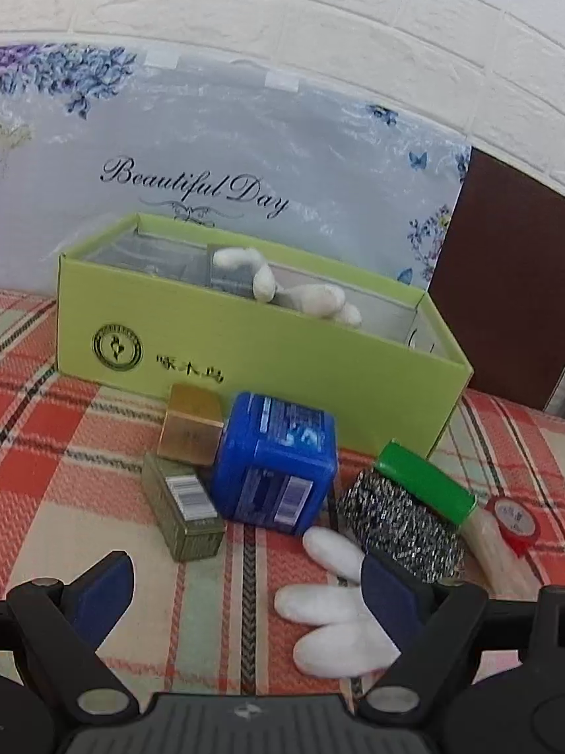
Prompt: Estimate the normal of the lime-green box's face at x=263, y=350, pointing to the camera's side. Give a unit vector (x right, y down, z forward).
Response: x=-0.06, y=0.49, z=-0.87

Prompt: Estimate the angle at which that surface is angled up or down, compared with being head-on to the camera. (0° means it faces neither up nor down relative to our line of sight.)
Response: Down by 26 deg.

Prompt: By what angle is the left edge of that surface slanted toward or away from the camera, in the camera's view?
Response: Away from the camera by 6 deg.

